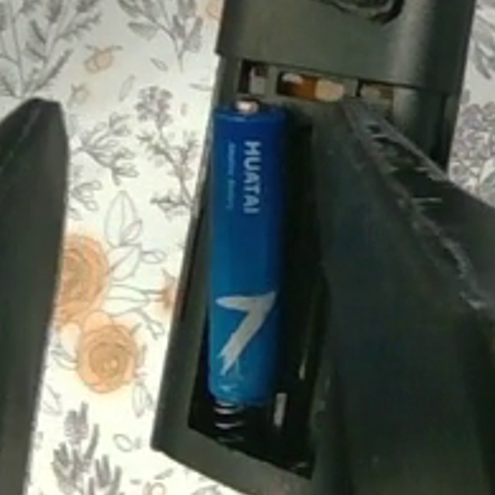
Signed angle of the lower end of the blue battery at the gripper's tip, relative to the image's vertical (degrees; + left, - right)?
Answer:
0
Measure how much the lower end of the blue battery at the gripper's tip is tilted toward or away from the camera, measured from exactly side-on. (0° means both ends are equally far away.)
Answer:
away from the camera by 14 degrees
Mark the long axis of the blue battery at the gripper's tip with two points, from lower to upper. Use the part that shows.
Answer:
<243, 412> and <245, 100>
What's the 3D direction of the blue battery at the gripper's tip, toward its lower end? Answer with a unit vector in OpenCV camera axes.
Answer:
x=-0.01, y=0.97, z=0.23
